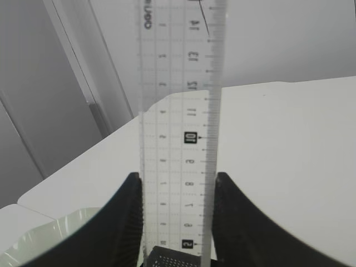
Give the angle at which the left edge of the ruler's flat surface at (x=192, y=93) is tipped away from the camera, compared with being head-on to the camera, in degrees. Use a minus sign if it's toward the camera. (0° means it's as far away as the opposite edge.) 1
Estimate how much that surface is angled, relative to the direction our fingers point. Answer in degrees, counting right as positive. -5
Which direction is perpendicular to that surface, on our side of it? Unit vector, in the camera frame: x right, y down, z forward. (-0.07, 0.27, -0.96)
